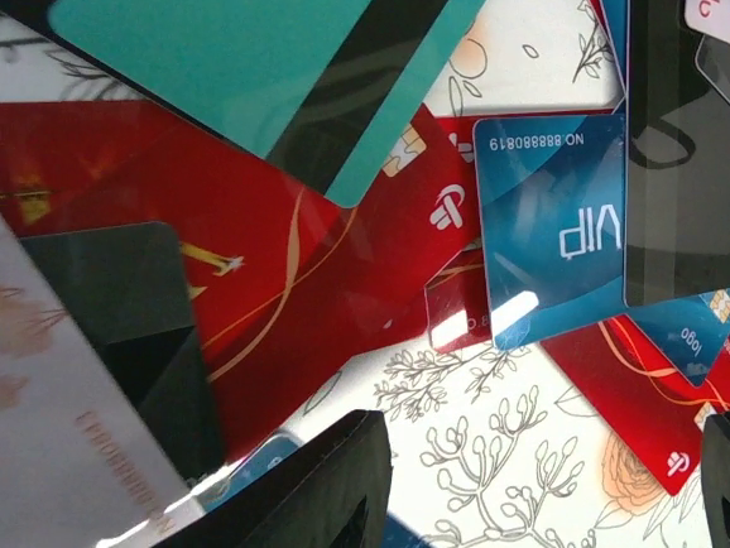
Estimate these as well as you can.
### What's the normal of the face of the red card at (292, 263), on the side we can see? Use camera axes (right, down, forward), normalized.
x=0.30, y=0.19, z=-0.94

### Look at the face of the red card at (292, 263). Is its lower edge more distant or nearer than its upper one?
more distant

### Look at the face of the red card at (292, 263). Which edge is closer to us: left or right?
the left edge

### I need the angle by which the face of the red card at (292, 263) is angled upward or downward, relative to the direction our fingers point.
upward by 14 deg

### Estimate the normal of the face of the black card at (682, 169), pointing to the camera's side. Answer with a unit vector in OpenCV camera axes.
x=0.30, y=0.13, z=-0.95

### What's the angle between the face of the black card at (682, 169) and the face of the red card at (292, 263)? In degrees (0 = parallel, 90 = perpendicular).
3 deg

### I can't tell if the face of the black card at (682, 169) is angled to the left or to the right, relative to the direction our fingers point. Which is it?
to the right

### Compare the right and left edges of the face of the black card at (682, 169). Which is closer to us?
the left edge

